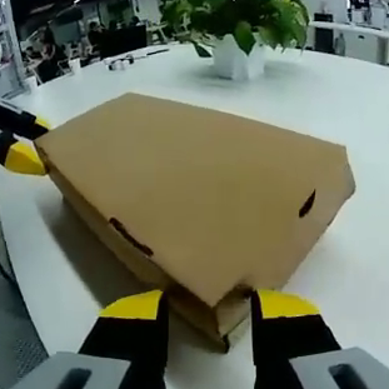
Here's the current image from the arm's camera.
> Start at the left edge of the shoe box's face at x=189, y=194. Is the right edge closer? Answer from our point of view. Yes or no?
Yes.
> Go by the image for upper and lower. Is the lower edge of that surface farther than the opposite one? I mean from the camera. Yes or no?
No.
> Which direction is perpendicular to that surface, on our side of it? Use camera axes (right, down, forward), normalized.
(-0.16, -0.72, -0.68)
